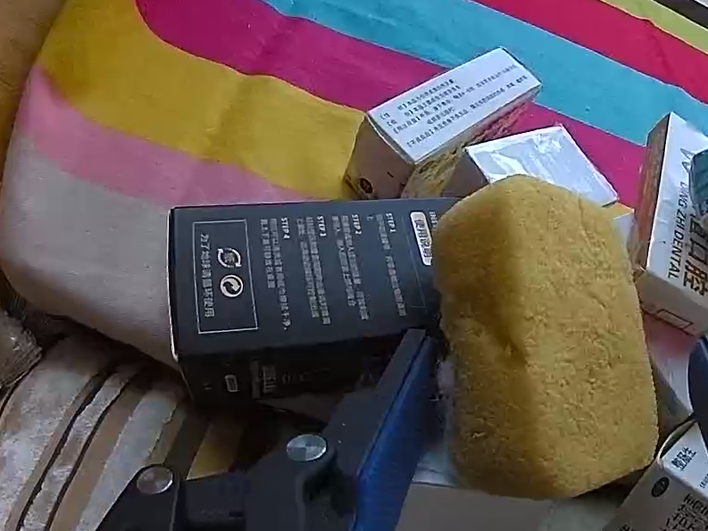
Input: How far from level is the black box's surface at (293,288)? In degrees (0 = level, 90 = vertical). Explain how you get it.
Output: Normal (right, down, forward): (0.15, -0.44, -0.88)
Up: (0.16, -0.46, -0.87)
Result: 1°
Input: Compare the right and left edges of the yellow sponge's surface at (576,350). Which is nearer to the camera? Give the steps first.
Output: Normal (right, down, forward): (0.29, -0.23, -0.93)
Result: the left edge
